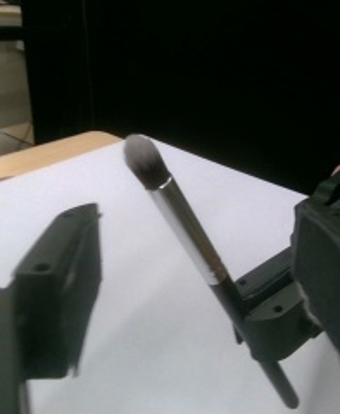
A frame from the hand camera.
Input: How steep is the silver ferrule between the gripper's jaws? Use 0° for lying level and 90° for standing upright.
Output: 55°
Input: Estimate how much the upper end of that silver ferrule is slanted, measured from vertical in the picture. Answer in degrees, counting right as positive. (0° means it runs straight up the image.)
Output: -31
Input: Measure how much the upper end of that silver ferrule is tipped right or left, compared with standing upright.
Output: left by 32°
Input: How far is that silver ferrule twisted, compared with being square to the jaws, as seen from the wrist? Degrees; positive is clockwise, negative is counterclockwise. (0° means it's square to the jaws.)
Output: -28
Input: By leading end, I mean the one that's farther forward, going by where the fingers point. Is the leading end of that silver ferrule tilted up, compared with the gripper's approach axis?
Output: no
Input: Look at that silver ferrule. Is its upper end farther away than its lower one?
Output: no
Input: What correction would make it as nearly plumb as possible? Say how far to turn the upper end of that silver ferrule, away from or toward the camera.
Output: turn it away from the camera by 17°
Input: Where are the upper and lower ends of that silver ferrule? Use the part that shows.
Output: (160, 183) and (221, 283)
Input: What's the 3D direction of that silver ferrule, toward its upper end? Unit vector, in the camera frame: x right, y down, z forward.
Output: (-0.43, -0.69, -0.58)
